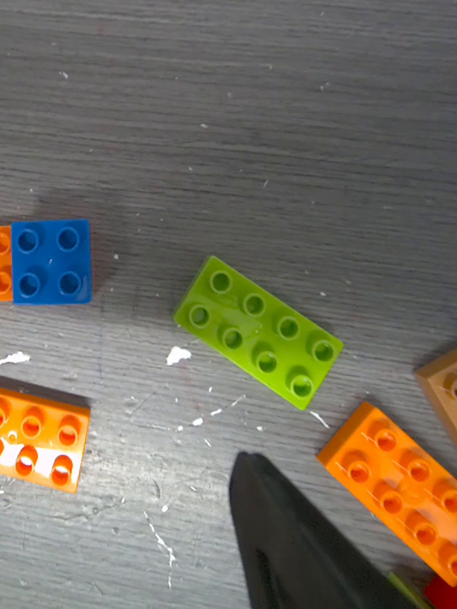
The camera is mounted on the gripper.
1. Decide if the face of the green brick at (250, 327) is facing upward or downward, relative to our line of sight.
Down
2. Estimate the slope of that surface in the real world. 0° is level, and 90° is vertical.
1°
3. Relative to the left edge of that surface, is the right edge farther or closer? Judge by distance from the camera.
Farther
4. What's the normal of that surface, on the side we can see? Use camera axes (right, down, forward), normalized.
(0.22, 0.11, -0.97)
